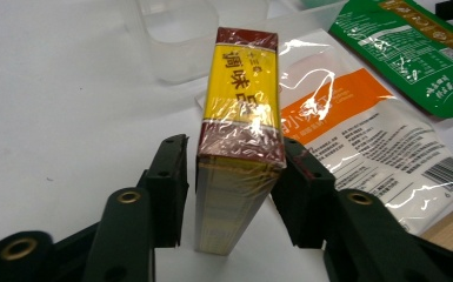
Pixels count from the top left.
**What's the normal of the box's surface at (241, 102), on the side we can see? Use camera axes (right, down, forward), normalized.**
[0.14, -0.52, -0.84]

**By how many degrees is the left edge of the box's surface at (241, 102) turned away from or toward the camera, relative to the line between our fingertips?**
4 deg toward

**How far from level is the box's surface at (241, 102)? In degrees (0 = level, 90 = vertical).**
2 deg

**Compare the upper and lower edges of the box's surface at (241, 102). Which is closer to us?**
Lower

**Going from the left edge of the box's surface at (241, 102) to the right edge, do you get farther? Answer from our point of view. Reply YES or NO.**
YES

